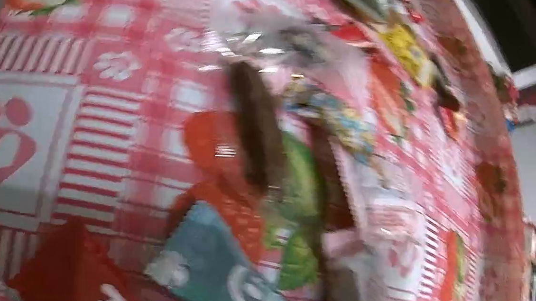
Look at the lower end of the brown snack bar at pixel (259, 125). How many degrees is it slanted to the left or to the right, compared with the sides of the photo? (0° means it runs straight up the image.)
to the right by 12 degrees
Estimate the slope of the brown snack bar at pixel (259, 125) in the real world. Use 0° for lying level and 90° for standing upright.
2 degrees
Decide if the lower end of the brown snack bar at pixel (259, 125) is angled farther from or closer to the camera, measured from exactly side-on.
closer to the camera
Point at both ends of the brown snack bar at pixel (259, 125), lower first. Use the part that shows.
(270, 192) and (243, 60)
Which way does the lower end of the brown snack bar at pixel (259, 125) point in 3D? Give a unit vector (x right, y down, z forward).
(0.14, 0.94, -0.32)
